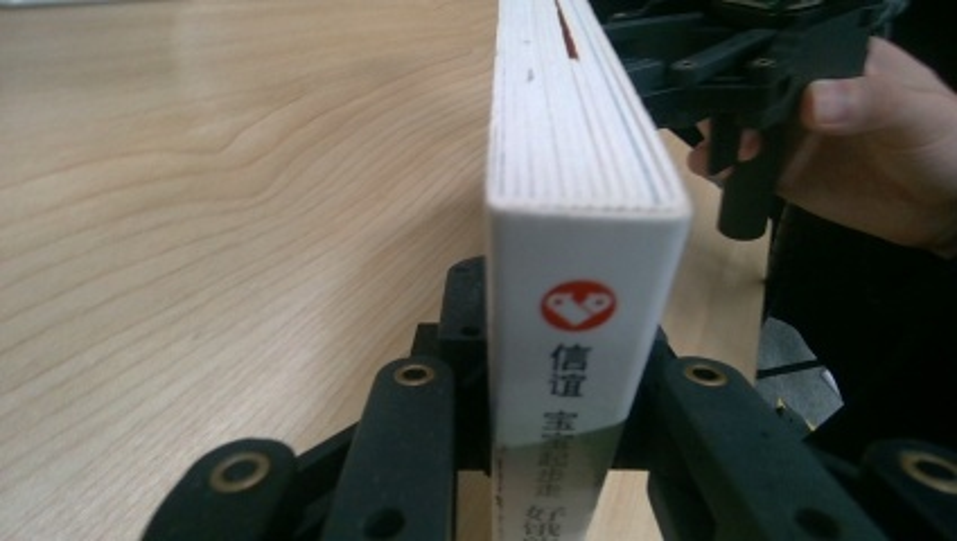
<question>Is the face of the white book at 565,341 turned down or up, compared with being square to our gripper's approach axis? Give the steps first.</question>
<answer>Normal (right, down, forward): [-0.05, 0.63, -0.77]
Fingers: [0.00, -0.30, 0.95]
Result: down</answer>
